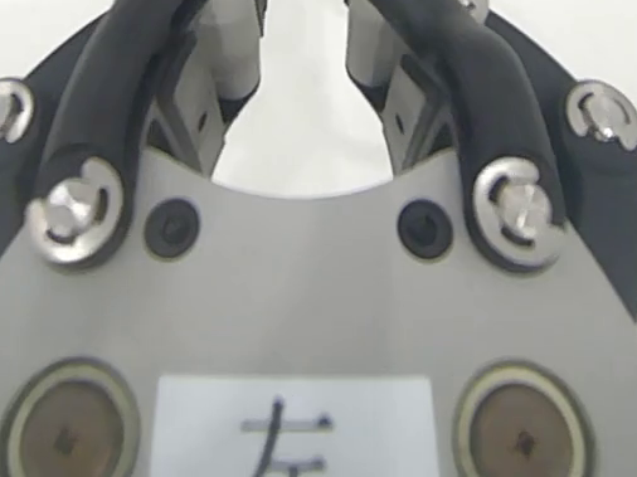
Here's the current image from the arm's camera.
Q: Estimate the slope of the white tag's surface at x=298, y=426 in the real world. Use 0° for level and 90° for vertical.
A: 59°
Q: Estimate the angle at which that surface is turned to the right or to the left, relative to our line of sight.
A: 1° right
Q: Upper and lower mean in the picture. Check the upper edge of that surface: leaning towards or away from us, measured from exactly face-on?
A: Away
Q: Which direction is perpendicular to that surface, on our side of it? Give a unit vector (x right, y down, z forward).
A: [0.03, -0.34, -0.94]
